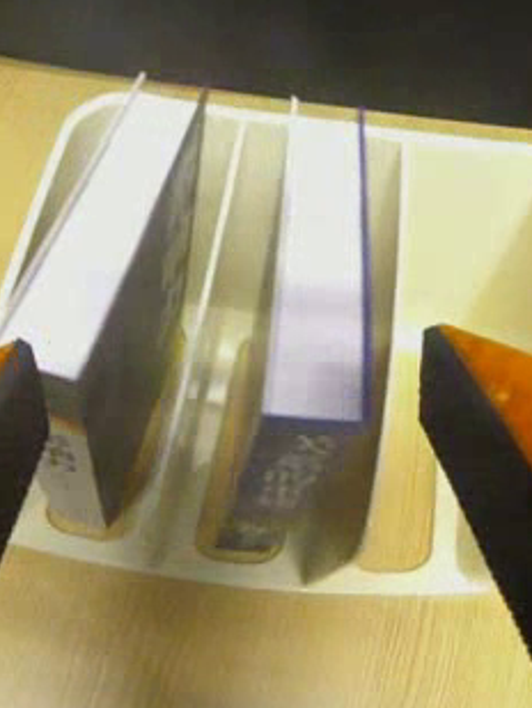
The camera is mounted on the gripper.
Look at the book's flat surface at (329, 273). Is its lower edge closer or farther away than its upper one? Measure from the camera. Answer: closer
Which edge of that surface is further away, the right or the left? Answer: right
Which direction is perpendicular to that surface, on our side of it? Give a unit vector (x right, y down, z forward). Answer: x=0.08, y=-0.53, z=-0.84
